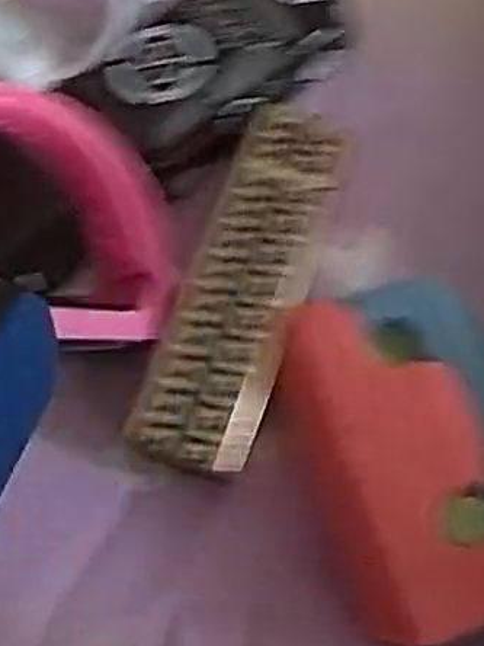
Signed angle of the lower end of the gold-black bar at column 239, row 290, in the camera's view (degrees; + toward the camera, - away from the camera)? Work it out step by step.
Ends: lower column 180, row 472; upper column 301, row 107
Axis, upper to lower (right, down, forward): [-0.30, 0.91, -0.27]
Result: 19
